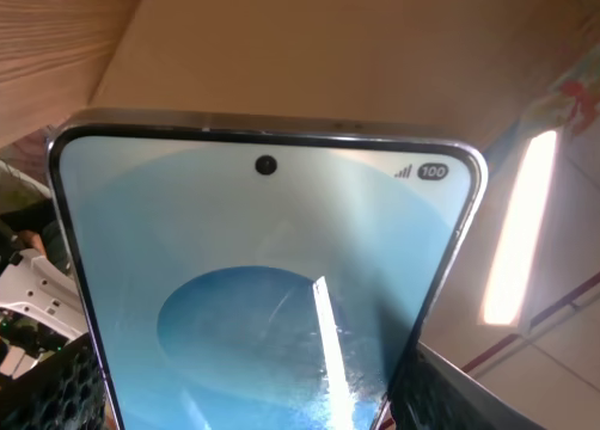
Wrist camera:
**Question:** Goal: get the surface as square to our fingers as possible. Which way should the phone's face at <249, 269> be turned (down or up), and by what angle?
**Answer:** turn it up by 2 degrees

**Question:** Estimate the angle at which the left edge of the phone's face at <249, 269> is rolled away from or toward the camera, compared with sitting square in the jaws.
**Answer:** 0 degrees

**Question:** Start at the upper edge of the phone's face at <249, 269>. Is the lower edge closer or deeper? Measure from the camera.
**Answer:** deeper

